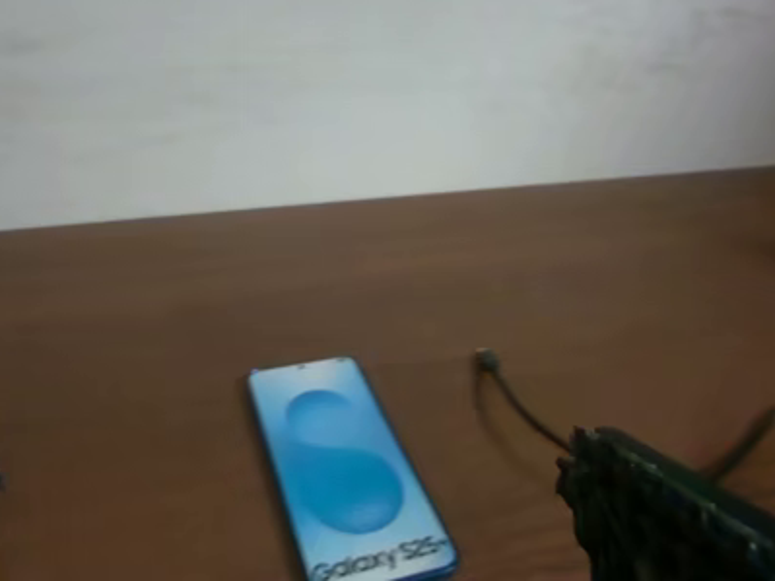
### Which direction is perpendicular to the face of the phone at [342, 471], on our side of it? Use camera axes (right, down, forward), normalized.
[0.10, -0.82, -0.57]

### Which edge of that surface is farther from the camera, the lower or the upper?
The upper edge

